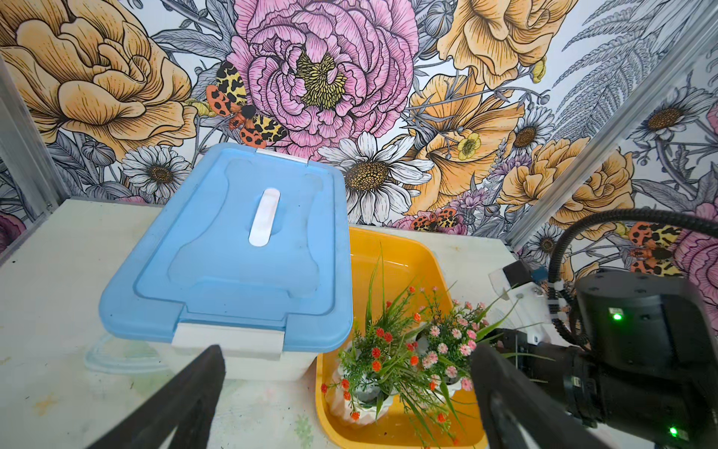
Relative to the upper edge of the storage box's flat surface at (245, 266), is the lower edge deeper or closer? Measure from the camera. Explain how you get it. Normal (right, down, forward): [0.28, -0.73, -0.62]
Result: Closer.
